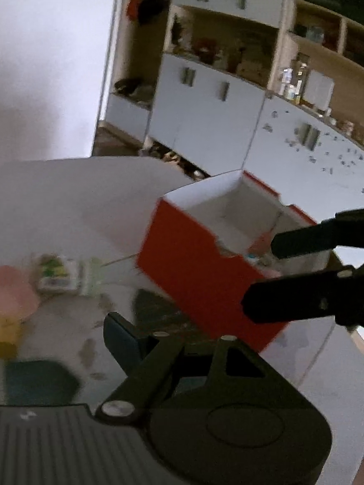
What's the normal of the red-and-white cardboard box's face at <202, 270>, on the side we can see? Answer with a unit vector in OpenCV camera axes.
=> [-0.54, 0.27, -0.80]
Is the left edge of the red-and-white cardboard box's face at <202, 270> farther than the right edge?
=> yes
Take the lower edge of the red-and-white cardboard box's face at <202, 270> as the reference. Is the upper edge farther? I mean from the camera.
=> no
